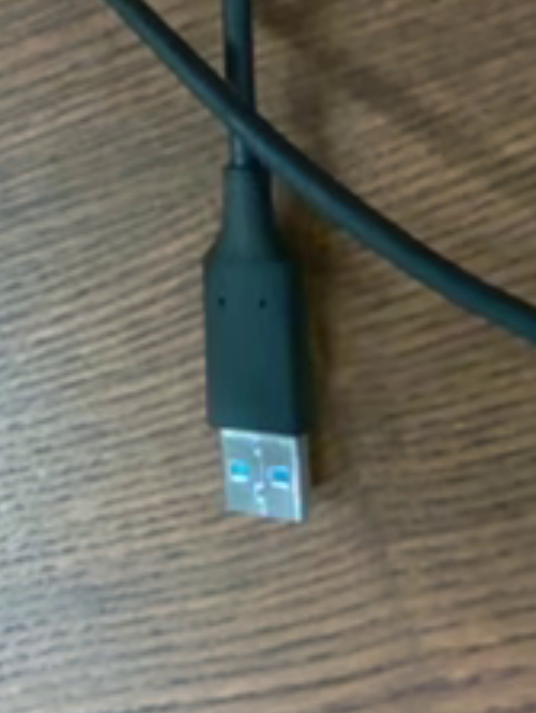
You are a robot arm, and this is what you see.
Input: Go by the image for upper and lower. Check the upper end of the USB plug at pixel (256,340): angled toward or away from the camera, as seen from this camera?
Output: Toward the camera
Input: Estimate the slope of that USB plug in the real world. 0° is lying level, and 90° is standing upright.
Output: 2 degrees
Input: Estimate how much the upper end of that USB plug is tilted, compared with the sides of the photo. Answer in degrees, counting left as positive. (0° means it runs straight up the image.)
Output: 4
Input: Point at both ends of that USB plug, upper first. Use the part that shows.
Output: (242,167) and (270,522)
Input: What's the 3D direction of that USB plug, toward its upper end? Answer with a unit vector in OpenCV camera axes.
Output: x=-0.07, y=-0.99, z=-0.15
